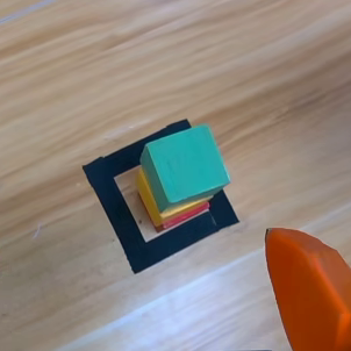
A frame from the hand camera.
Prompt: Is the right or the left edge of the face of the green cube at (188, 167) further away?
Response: the right edge

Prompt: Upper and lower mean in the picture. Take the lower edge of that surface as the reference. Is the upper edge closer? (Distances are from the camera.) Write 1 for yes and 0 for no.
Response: 0

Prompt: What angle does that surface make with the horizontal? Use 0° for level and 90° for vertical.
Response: 5°

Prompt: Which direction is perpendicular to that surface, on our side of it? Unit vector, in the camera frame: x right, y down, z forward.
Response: [0.12, -0.18, -0.98]

